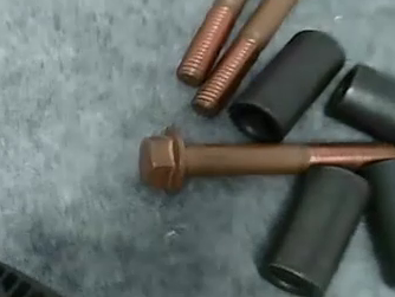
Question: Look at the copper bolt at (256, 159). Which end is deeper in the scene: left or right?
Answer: The right end

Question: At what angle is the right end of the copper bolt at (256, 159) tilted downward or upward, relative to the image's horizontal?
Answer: 2° upward

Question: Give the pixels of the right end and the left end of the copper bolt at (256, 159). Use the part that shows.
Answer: (394, 153) and (139, 163)

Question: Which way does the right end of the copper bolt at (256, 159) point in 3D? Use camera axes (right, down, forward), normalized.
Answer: x=0.93, y=-0.03, z=0.35

